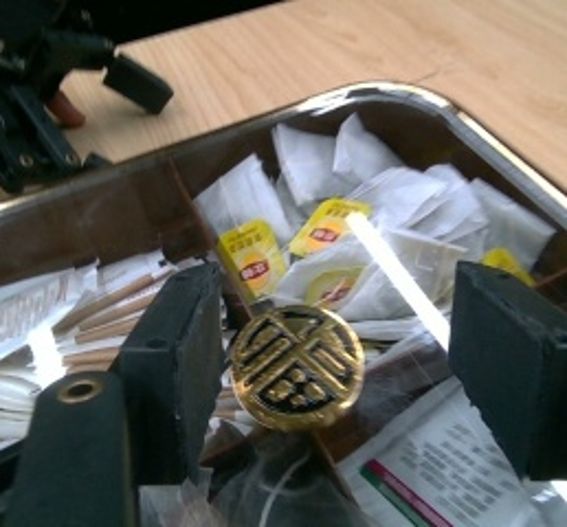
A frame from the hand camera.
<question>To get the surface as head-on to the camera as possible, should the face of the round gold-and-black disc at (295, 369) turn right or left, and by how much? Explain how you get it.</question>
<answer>Normal (right, down, forward): [-0.07, -0.58, -0.81]
Result: Turn it right by 3 degrees</answer>
